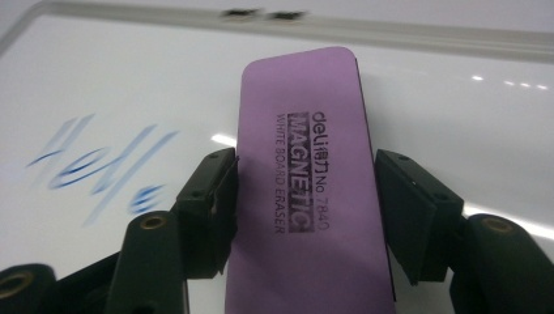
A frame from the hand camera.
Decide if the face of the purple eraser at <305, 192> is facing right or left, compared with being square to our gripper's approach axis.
left

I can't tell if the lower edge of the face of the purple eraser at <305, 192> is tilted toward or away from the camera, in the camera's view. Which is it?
toward

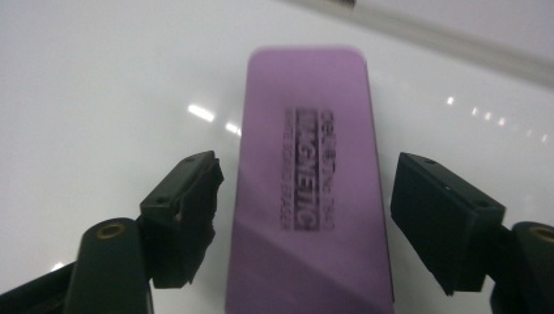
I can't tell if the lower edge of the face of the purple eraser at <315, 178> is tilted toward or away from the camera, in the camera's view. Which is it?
toward

